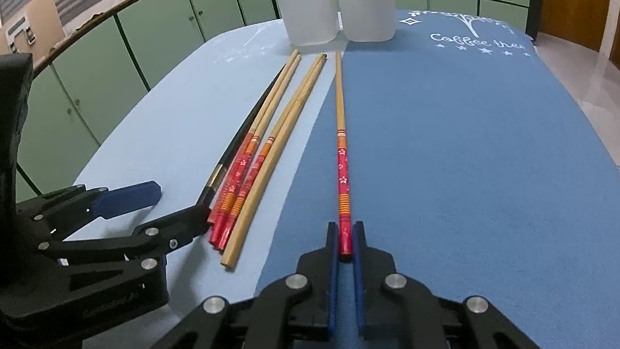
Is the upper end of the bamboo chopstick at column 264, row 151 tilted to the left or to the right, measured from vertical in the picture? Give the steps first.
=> Ends: upper column 319, row 57; lower column 218, row 249
Result: Right
